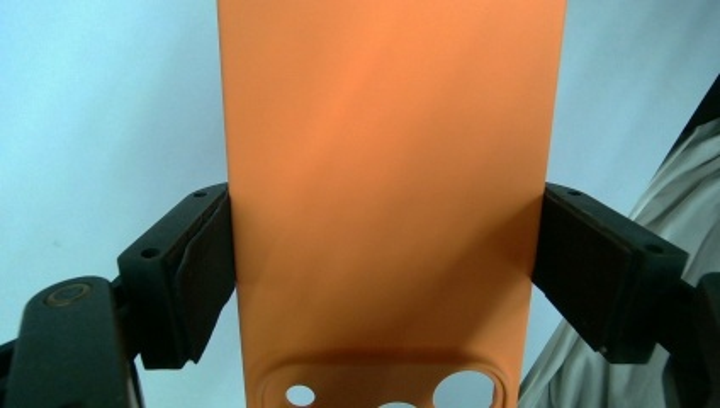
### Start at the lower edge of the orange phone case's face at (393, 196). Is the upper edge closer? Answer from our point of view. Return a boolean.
True

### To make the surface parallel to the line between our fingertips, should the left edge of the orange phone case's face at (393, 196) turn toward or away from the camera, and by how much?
Turn it 2 degrees away from the camera.

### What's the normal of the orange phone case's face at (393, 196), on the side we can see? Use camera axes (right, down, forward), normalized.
x=0.03, y=0.22, z=-0.97

